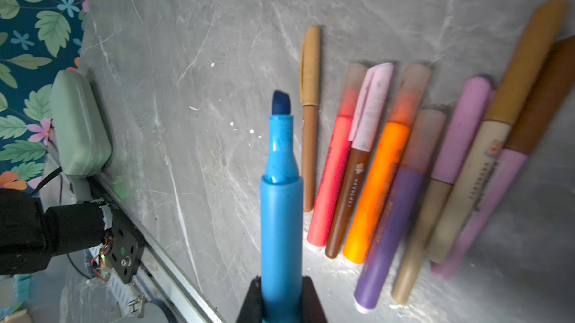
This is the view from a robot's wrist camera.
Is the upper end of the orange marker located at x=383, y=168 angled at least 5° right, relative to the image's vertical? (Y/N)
Y
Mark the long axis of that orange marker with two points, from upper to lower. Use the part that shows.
x=419, y=63 and x=351, y=261
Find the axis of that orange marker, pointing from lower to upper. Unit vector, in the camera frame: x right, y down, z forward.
(0.29, -0.95, -0.11)
